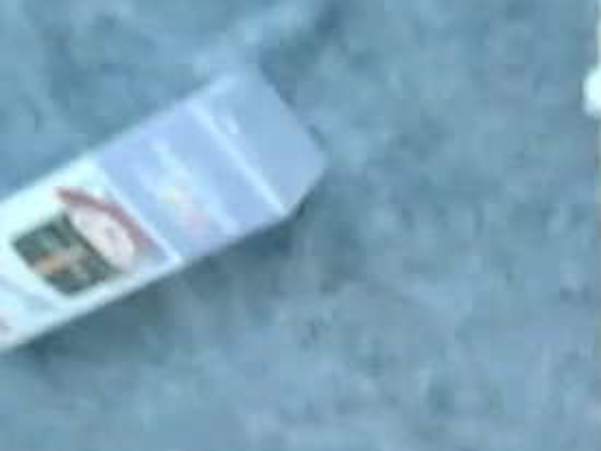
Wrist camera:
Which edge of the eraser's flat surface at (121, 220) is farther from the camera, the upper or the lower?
lower
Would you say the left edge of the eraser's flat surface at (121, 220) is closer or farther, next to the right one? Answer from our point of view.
farther
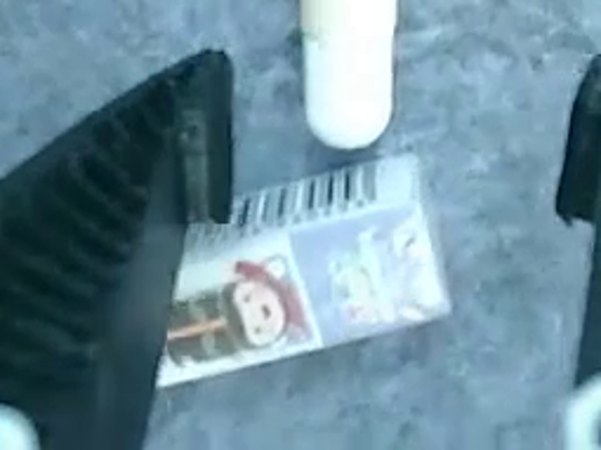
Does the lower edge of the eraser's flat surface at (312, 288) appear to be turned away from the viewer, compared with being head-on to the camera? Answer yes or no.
yes
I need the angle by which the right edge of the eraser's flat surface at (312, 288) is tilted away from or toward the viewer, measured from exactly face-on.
toward by 1°
